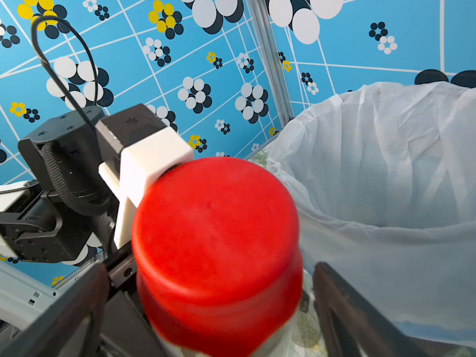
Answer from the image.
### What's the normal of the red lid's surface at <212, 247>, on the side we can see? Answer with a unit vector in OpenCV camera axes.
x=0.04, y=-0.65, z=-0.76

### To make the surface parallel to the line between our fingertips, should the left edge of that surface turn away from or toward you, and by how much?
Turn it 4 degrees toward me

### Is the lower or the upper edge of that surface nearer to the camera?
The lower edge

